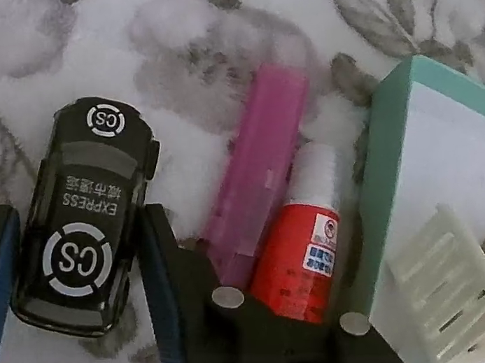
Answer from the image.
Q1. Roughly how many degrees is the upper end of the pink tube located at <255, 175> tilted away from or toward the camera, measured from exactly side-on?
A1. Away from the camera by 23°.

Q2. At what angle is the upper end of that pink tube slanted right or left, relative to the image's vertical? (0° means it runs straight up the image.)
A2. Right by 18°.

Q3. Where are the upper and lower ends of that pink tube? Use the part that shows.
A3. <287, 65> and <215, 281>

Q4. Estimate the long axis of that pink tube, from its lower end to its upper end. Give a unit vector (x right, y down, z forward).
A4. [0.31, -0.89, 0.34]

